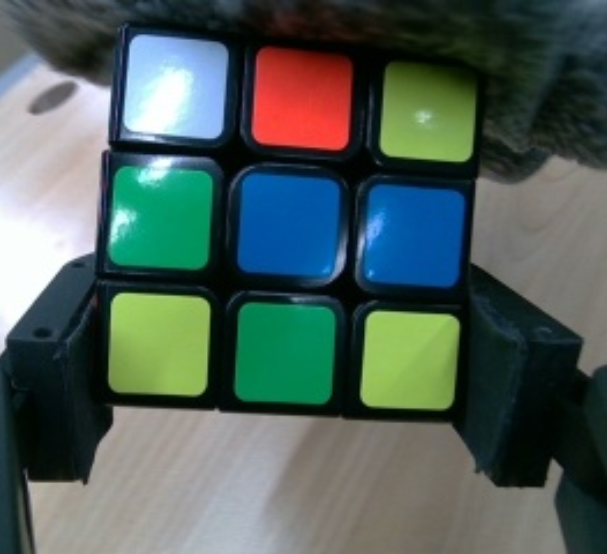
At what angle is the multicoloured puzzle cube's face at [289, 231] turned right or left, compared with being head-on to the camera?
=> right by 8 deg
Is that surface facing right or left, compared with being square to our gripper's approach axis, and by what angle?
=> 0 deg
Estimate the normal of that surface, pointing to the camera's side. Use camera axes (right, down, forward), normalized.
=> x=0.17, y=0.09, z=-0.98
